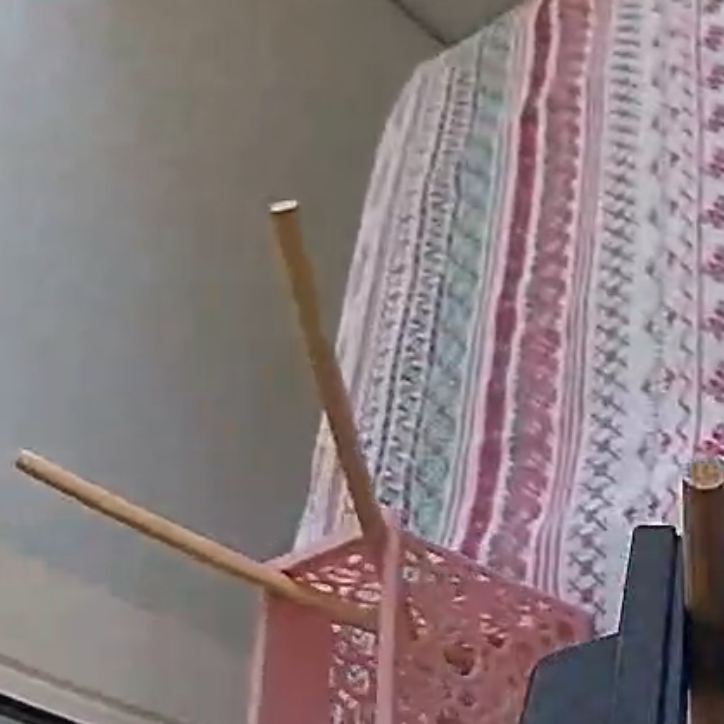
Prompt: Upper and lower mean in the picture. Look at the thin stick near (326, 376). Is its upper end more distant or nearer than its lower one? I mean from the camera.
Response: Nearer.

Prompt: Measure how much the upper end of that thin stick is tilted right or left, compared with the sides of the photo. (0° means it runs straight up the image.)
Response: 16 degrees left.

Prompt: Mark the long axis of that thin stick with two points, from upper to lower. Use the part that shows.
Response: (281, 202) and (379, 547)

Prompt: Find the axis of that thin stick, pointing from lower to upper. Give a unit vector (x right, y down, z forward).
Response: x=-0.23, y=-0.87, z=-0.43

